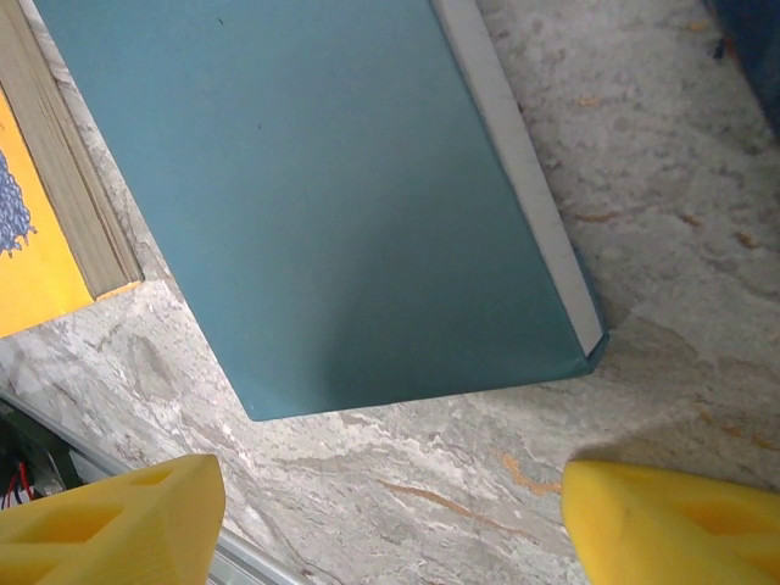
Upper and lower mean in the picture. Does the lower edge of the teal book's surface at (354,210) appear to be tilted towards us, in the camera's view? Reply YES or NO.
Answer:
NO
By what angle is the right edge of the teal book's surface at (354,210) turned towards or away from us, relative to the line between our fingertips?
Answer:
towards by 33 degrees
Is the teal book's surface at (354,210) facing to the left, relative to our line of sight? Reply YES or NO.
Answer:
YES
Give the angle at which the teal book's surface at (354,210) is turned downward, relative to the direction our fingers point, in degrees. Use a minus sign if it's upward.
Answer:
0
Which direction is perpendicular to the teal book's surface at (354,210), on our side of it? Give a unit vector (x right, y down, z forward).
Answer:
(-0.54, 0.37, -0.76)
